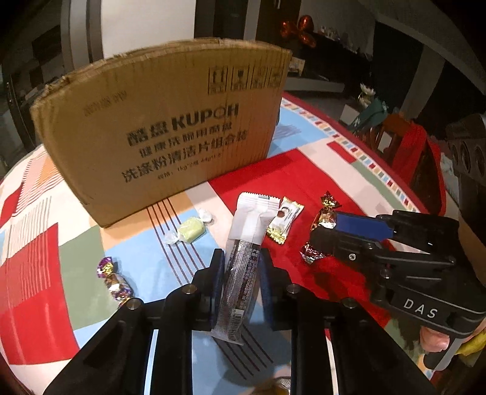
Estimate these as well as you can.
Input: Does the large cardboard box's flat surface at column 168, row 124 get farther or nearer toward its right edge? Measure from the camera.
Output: farther
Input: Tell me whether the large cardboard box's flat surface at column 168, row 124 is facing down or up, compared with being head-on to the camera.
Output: down
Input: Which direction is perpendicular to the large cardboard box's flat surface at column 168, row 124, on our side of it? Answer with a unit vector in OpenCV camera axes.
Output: (0.56, 0.70, -0.45)
